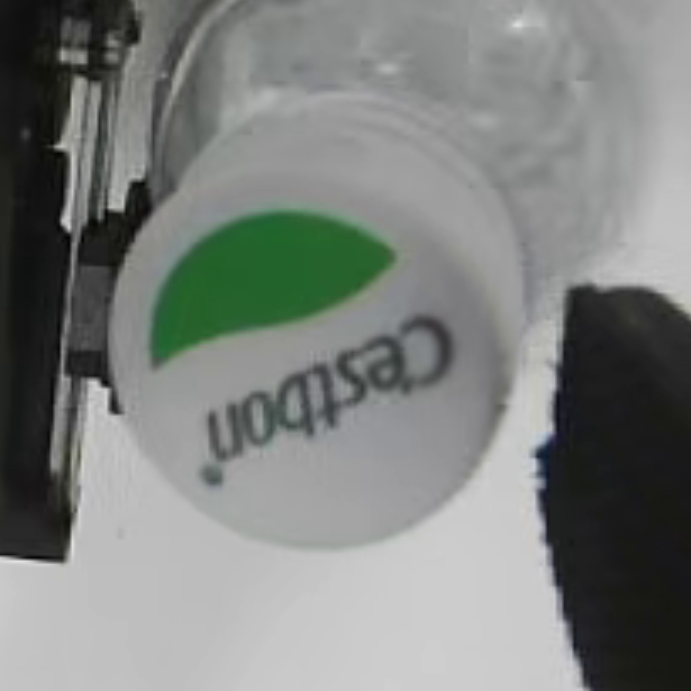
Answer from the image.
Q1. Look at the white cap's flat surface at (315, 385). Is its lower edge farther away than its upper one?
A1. yes

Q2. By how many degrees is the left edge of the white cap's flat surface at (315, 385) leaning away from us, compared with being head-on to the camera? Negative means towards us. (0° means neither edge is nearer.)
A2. 8

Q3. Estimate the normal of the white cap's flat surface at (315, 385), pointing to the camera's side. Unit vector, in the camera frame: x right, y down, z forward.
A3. x=-0.11, y=0.32, z=-0.94

